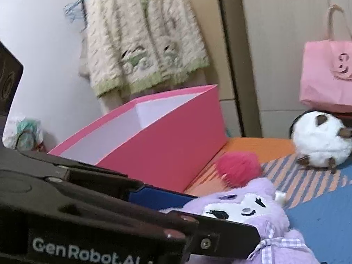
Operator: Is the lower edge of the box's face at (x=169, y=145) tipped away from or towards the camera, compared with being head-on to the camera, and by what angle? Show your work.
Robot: Normal (right, down, forward): x=0.80, y=-0.04, z=-0.60
Result: Towards by 2 deg.
